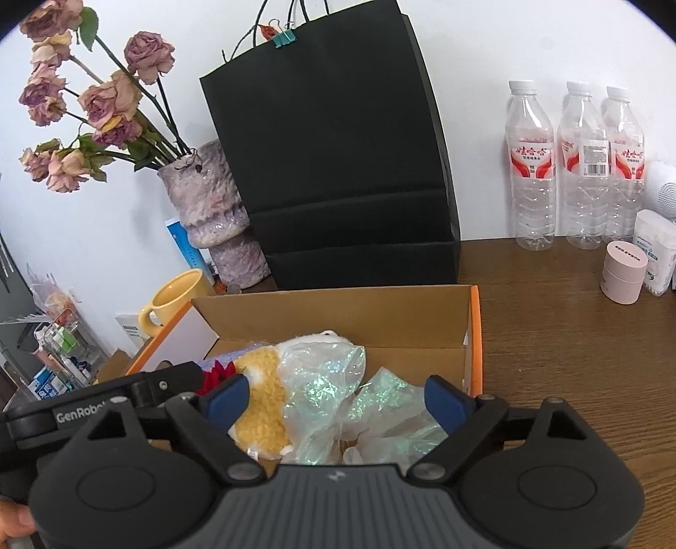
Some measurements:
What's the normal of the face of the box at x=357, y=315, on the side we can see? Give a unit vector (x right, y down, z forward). [-0.31, 0.54, -0.78]
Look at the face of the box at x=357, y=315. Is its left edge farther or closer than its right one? Farther.
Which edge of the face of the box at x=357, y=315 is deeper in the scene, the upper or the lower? The lower edge.
